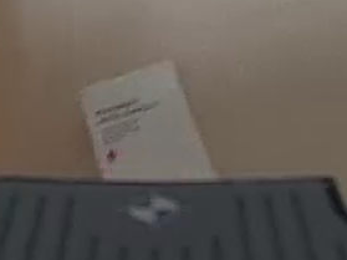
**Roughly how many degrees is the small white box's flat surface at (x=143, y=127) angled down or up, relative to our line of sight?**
up by 32 degrees

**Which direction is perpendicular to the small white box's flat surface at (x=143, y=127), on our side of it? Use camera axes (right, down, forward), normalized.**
x=-0.07, y=-0.52, z=-0.85

